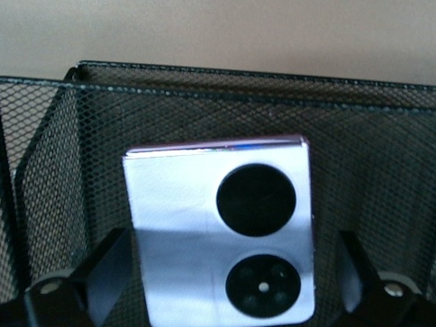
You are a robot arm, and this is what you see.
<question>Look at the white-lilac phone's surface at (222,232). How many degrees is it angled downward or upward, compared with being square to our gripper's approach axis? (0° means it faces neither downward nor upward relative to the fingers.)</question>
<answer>down by 5°</answer>
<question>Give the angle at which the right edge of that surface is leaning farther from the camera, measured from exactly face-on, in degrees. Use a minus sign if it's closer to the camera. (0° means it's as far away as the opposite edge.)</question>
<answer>-4</answer>
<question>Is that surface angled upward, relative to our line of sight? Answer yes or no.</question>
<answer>no</answer>
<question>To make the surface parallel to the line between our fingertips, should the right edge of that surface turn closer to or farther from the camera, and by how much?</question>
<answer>turn it closer to the camera by 1°</answer>
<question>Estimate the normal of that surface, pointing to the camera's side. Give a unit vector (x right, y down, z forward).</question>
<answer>(-0.08, 0.33, -0.94)</answer>
